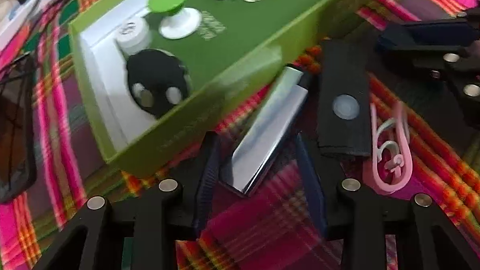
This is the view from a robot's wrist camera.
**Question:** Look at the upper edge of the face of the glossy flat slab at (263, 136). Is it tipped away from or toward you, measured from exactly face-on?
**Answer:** Away

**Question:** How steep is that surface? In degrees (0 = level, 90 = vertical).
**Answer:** 2°

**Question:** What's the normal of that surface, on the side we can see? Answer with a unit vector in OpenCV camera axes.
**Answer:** (-0.18, -0.31, -0.93)

